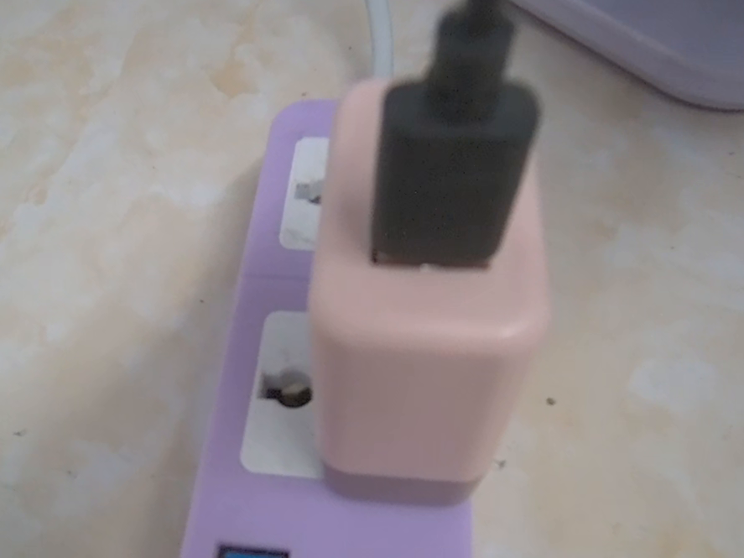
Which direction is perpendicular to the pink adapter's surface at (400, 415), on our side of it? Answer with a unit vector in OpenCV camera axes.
[-0.05, 0.63, -0.77]
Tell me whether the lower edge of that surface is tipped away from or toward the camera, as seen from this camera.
away
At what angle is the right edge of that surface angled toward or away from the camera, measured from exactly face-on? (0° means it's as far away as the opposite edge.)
toward by 2 deg
